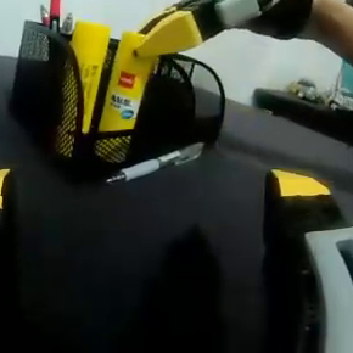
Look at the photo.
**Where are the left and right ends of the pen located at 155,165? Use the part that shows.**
106,180 and 203,147

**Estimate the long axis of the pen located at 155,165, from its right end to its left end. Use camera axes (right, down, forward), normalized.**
x=-0.58, y=0.27, z=-0.77

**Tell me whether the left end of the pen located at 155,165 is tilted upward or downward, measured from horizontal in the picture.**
downward

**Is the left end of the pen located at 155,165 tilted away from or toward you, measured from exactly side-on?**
toward me

